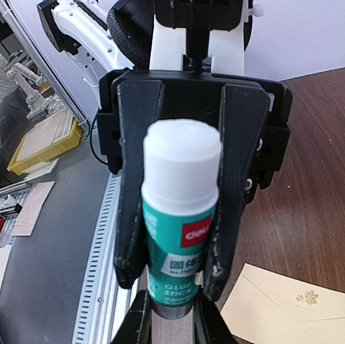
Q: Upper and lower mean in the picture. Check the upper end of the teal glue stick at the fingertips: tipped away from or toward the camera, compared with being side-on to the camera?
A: Toward.
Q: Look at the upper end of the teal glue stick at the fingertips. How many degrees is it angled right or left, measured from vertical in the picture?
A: 4 deg right.
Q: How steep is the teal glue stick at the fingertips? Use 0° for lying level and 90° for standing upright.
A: 60 deg.
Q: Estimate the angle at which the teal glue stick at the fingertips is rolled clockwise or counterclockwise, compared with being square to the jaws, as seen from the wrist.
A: 3 deg clockwise.
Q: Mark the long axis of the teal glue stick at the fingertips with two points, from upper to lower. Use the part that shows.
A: [184, 119] and [169, 318]
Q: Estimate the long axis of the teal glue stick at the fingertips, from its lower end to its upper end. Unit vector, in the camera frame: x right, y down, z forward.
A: (0.04, -0.87, -0.49)
